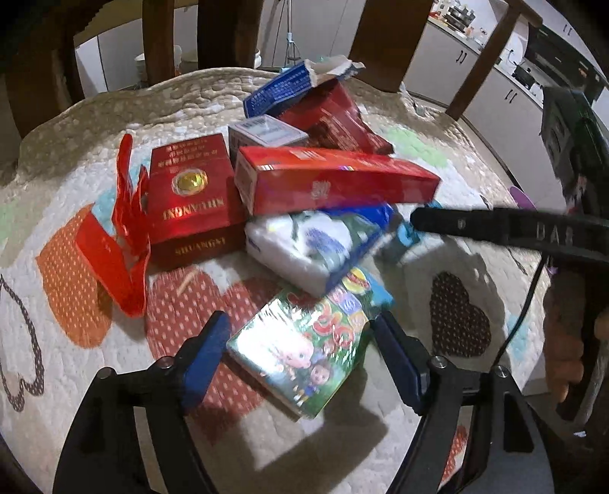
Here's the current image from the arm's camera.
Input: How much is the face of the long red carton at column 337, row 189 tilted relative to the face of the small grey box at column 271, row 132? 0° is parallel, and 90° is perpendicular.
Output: 71°
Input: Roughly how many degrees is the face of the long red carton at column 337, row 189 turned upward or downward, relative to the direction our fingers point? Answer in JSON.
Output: {"direction": "down", "degrees": 23}
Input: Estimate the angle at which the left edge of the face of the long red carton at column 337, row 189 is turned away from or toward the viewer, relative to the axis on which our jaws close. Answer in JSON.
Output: {"direction": "toward", "degrees": 24}
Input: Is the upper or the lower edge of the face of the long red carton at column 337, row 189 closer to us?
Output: Upper
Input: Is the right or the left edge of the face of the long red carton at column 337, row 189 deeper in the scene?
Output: Right
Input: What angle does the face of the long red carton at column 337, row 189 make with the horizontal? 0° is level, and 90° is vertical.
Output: 65°
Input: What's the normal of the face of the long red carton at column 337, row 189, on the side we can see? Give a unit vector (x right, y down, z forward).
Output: [0.42, 0.56, -0.72]
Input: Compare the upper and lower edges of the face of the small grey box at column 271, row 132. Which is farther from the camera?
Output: Upper
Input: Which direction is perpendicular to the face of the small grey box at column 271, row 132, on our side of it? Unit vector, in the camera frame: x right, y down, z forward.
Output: [0.14, -0.57, -0.81]
